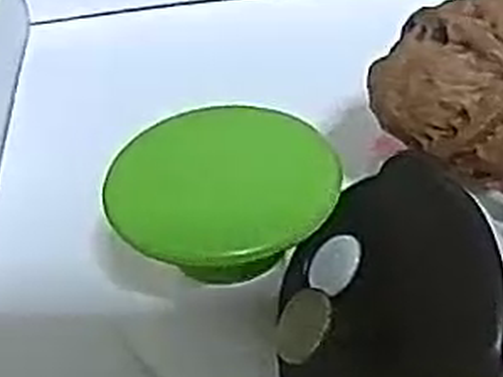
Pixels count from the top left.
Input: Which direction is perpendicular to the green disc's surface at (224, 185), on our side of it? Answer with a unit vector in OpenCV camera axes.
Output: x=-0.07, y=-0.73, z=-0.68
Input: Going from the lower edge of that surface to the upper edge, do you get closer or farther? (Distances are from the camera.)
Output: Farther.
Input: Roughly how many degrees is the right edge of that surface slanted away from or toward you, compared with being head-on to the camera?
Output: Toward by 7°.
